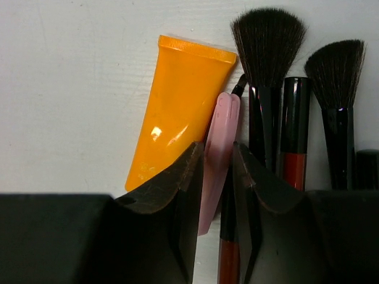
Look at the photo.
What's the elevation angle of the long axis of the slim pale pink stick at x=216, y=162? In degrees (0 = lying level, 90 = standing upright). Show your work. Ends: lower x=202, y=236; upper x=230, y=93
Axis, upper to lower (right, down, forward): x=-0.18, y=0.97, z=0.18
Up: x=-0.31, y=0.13, z=-0.94
Result: 1 deg
